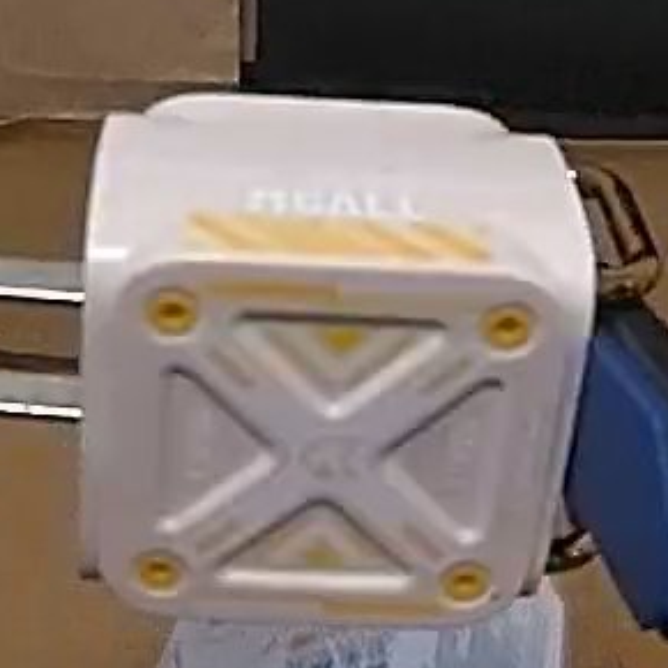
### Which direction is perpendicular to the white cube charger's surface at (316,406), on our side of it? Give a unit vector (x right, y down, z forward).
(0.04, 0.49, -0.87)

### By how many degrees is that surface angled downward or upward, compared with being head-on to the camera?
32° down

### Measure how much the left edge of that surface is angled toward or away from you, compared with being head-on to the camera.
2° toward

